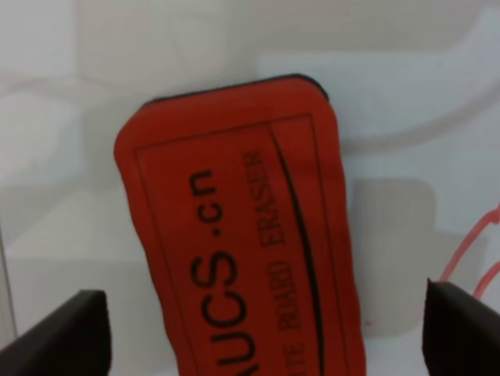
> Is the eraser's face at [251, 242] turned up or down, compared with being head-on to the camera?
Down.
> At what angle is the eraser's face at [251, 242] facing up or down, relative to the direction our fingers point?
0°.
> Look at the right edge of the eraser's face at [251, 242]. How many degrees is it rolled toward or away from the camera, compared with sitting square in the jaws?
0°.
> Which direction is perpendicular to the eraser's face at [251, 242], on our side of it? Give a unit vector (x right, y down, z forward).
x=0.00, y=0.38, z=-0.92
